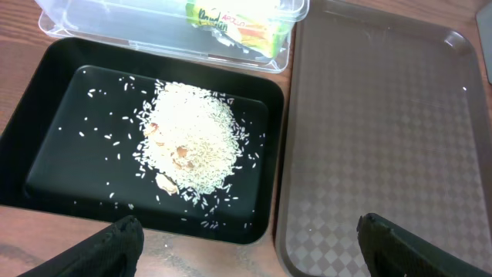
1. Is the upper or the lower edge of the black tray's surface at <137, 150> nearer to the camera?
The lower edge
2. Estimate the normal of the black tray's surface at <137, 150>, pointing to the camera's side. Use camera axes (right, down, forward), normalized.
x=0.13, y=-0.31, z=-0.94
